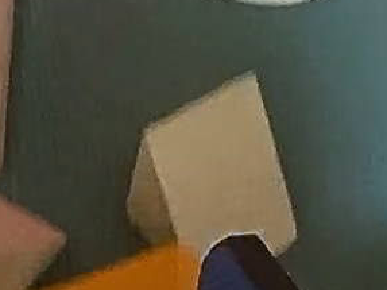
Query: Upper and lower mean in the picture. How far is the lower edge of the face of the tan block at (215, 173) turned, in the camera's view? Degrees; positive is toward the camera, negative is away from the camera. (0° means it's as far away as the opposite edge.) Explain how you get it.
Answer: Normal (right, down, forward): [0.56, 0.05, -0.83]
Result: -6
